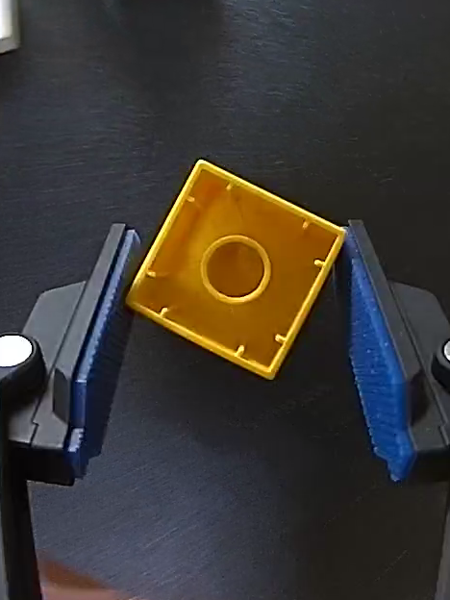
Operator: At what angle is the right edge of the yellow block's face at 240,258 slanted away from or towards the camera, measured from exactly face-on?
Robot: Towards the camera by 2°
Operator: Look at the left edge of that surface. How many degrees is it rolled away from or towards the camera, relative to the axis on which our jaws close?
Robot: Away from the camera by 3°
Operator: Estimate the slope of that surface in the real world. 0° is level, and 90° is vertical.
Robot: 13°
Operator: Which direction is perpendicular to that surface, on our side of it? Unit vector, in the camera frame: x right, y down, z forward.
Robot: [-0.07, 0.10, -0.99]
